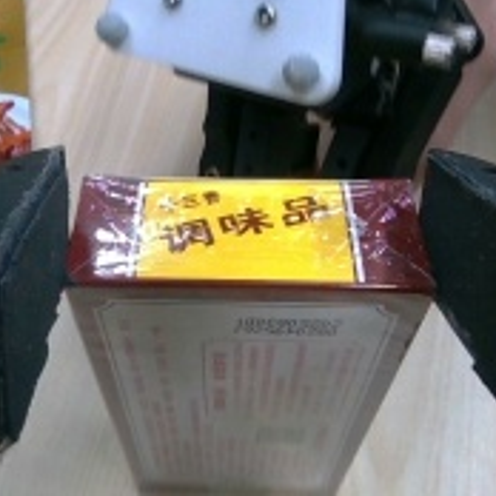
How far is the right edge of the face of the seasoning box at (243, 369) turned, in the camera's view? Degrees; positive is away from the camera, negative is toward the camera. 2
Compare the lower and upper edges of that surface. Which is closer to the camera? the upper edge
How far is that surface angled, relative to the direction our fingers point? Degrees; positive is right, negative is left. -2
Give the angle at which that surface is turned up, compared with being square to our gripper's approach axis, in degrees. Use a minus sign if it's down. -25
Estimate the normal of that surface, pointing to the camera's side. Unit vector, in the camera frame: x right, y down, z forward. [0.03, 0.79, -0.61]
